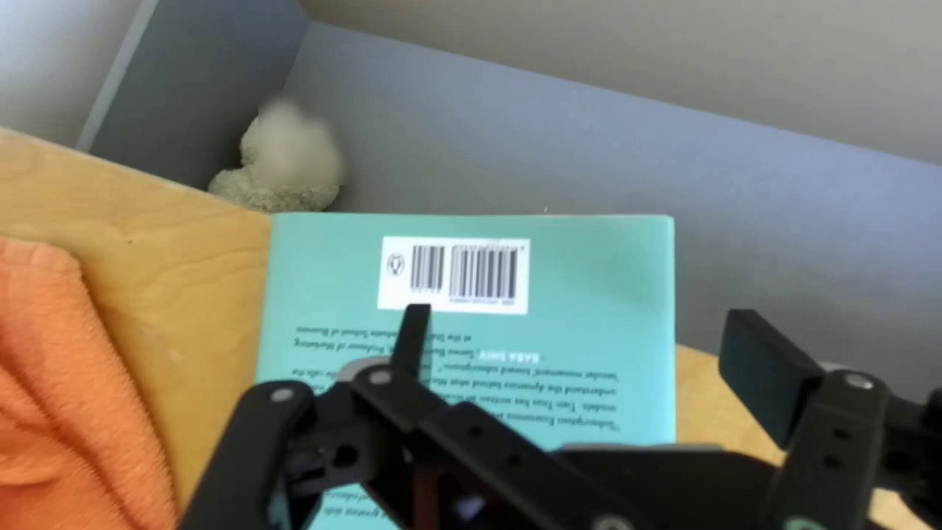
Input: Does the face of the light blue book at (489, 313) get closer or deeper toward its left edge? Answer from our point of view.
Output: Deeper
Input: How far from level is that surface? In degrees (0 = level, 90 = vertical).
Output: 1 degree
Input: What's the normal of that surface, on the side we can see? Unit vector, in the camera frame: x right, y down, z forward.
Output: (-0.18, -0.18, -0.97)
